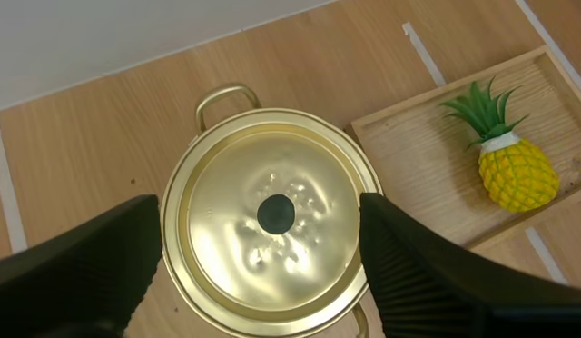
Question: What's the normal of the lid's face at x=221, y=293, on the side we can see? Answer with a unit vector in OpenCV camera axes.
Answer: (0.06, -0.17, -0.98)

